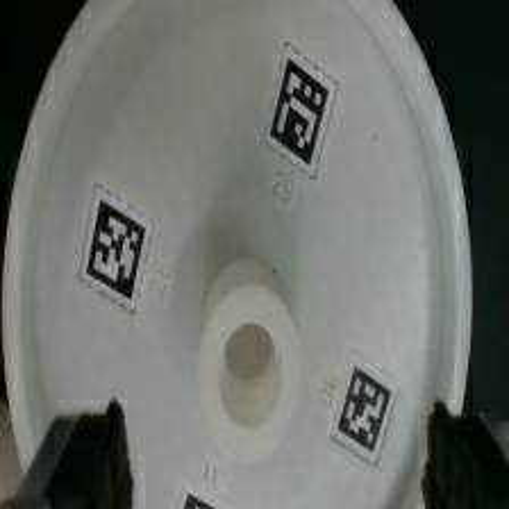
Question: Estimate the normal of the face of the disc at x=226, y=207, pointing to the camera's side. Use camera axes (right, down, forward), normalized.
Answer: [0.09, 0.25, -0.96]

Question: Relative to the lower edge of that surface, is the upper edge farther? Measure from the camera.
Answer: No

